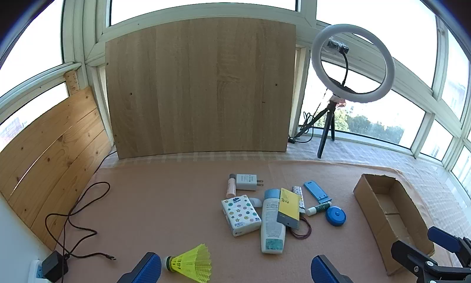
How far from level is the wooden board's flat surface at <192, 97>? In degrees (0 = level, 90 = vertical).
79°.
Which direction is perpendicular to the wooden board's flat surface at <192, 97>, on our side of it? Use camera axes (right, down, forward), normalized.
x=0.06, y=0.30, z=-0.95
